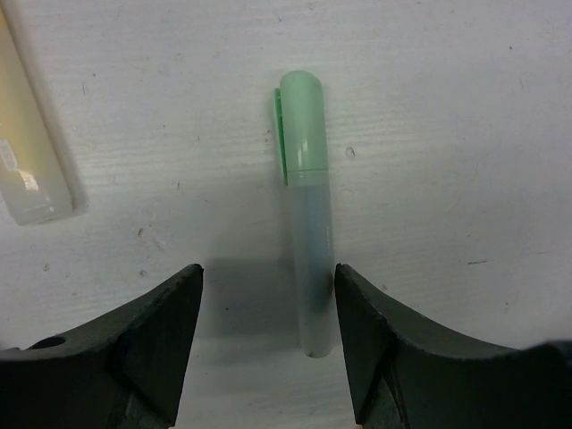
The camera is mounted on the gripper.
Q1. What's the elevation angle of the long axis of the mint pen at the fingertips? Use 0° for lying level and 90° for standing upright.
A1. 3 degrees.

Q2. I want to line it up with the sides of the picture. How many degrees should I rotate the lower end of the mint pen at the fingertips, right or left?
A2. Turn it 5 degrees left.

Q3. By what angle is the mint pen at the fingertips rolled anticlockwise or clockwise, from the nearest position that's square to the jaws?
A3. 8 degrees anticlockwise.

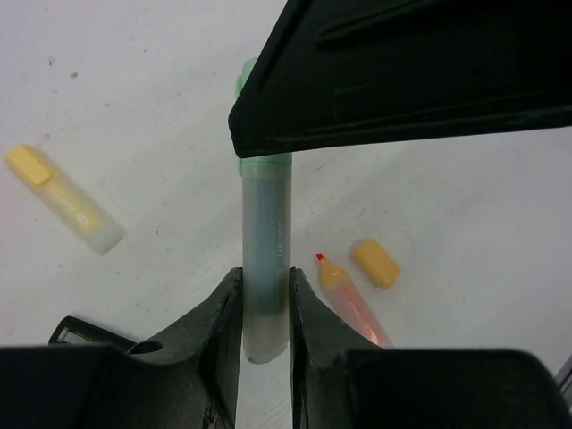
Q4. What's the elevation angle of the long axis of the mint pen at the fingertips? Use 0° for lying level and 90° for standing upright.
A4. 24 degrees.

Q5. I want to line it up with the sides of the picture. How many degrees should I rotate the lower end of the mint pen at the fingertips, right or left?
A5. Turn it 2 degrees right.

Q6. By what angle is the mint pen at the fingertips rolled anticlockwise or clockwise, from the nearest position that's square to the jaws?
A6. 2 degrees clockwise.

